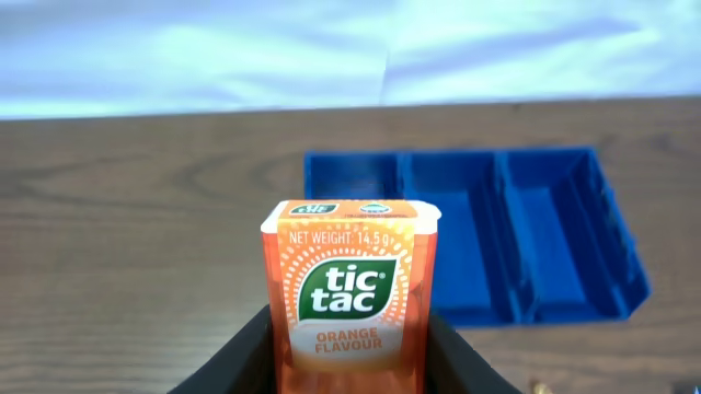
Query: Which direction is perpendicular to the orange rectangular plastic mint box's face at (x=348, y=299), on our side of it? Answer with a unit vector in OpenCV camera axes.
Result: x=0.03, y=0.23, z=-0.97
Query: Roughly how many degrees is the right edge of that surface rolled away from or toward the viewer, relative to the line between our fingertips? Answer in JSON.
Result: {"direction": "away", "degrees": 4}
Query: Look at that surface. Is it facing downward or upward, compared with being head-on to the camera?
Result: down
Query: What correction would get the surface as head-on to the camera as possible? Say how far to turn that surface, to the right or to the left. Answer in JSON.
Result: {"turn": "left", "degrees": 1}
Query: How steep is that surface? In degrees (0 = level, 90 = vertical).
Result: 40 degrees
